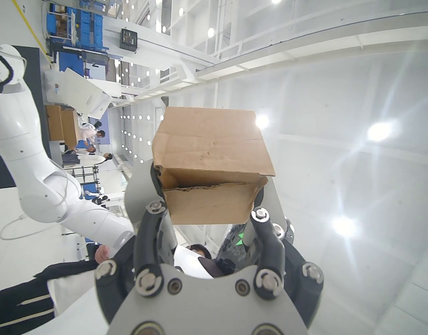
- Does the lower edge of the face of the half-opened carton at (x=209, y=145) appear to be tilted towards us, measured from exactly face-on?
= Yes
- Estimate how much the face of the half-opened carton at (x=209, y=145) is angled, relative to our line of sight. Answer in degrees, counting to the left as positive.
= -5
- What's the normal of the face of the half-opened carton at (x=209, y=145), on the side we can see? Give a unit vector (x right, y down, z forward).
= [0.08, -0.64, -0.76]
